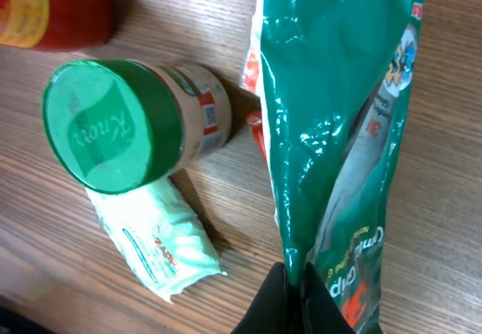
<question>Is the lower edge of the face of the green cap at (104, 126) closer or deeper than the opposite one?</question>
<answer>Deeper</answer>
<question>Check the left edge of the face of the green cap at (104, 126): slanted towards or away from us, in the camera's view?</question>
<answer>Away</answer>
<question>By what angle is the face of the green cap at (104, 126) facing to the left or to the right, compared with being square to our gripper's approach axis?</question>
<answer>Left by 14 deg</answer>
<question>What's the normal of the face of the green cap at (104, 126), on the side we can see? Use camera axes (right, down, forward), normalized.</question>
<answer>x=-0.41, y=0.29, z=-0.87</answer>
